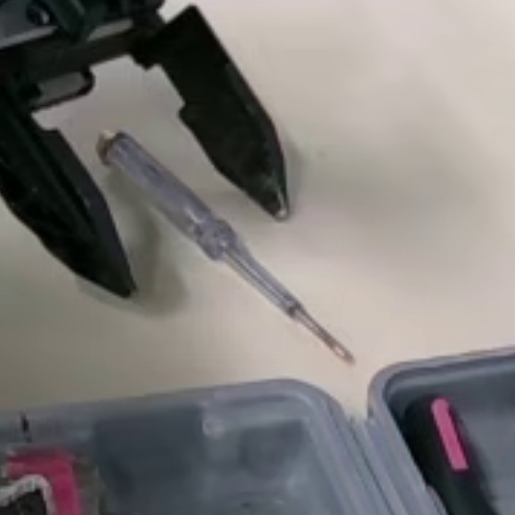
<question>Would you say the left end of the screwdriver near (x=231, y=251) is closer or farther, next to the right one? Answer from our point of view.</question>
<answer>farther</answer>
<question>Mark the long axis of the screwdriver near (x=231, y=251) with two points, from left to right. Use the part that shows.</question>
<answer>(x=104, y=134) and (x=351, y=362)</answer>
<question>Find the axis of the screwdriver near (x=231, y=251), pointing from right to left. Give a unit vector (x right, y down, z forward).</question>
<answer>[-0.59, -0.53, 0.61]</answer>
